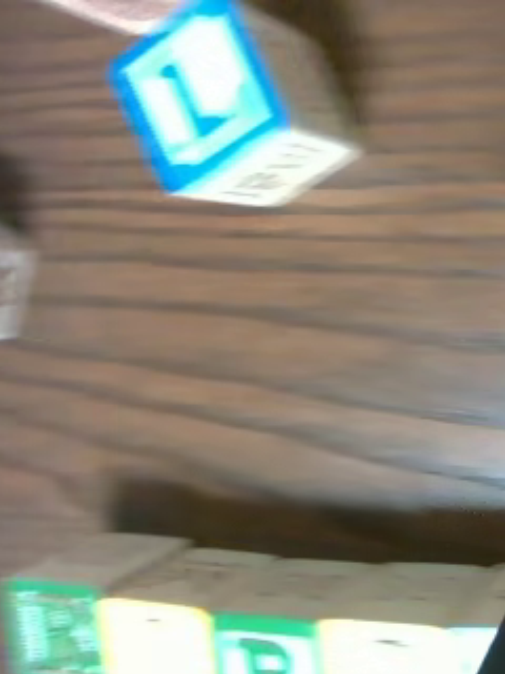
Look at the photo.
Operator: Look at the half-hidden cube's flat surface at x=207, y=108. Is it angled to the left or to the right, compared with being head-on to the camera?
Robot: Left.
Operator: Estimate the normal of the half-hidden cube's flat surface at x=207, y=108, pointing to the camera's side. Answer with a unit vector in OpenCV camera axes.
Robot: (-0.58, 0.10, -0.81)
